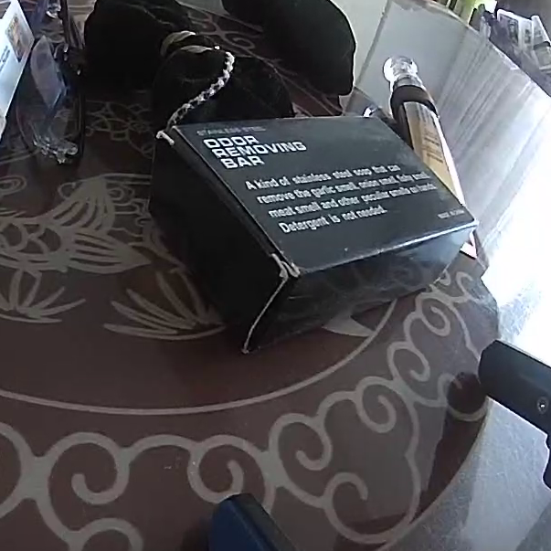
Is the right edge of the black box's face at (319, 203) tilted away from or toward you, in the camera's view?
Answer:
Away
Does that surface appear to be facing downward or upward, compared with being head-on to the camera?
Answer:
Up
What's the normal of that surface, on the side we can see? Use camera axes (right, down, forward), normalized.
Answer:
[0.41, -0.63, -0.66]
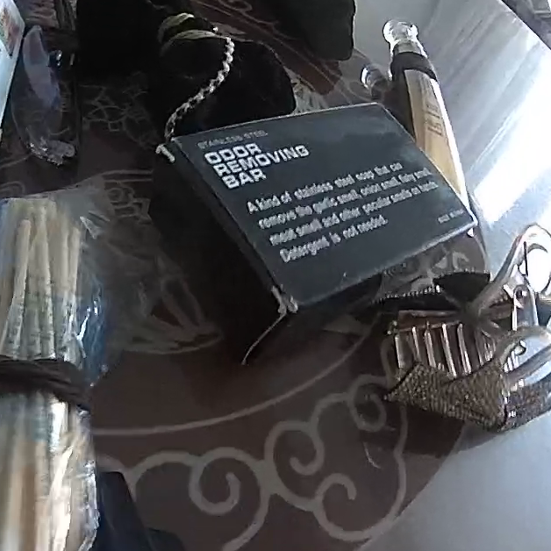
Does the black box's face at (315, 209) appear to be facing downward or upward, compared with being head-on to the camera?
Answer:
Up
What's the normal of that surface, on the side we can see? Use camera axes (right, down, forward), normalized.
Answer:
[0.41, -0.51, -0.75]
